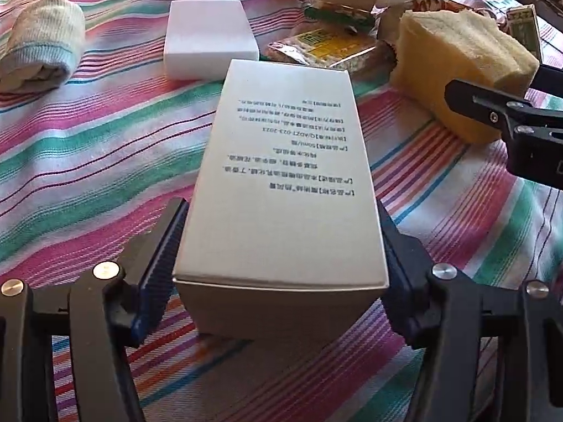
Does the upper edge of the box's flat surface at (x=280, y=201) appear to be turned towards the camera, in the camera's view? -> no
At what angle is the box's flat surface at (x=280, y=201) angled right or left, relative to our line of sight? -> right by 6 deg
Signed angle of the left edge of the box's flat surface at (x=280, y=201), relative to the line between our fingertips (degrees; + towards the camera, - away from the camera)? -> 4
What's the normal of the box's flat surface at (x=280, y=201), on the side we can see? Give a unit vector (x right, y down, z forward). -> [0.09, -0.53, -0.84]
